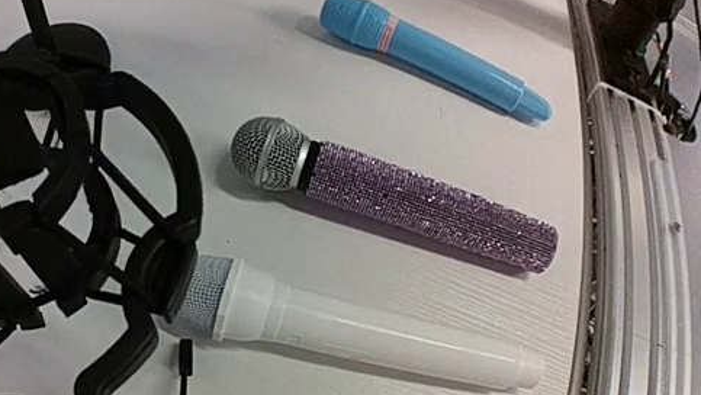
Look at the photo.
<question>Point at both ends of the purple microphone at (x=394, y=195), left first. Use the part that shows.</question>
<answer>(x=232, y=142) and (x=554, y=253)</answer>
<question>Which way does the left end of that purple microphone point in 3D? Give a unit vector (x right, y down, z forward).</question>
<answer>(-0.94, -0.31, -0.11)</answer>
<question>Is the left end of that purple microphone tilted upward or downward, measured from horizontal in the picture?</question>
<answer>Upward</answer>
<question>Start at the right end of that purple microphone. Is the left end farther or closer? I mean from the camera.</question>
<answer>Closer</answer>
